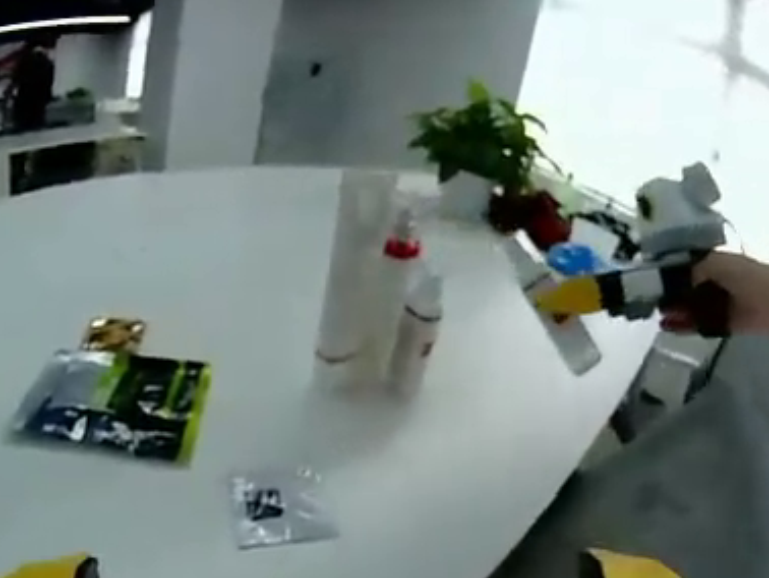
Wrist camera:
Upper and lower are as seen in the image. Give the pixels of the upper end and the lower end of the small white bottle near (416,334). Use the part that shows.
(432,272) and (399,395)

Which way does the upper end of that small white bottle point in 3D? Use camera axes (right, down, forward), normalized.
[0.20, -0.92, -0.35]

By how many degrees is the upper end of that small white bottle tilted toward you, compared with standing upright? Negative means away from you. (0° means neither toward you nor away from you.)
-2

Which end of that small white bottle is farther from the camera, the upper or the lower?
lower

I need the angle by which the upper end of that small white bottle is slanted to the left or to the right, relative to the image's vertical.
right by 15 degrees

